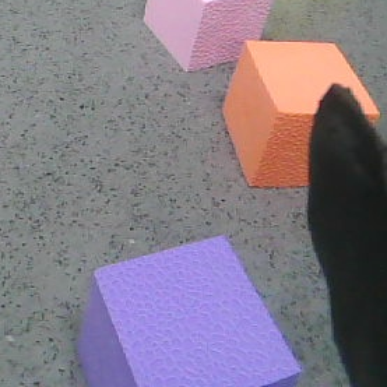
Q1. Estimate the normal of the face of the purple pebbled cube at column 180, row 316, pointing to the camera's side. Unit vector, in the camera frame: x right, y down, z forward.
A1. x=0.21, y=-0.63, z=-0.74

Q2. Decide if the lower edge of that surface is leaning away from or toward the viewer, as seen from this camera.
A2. Toward.

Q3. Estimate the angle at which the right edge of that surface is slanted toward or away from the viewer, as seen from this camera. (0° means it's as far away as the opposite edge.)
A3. Away by 14 deg.

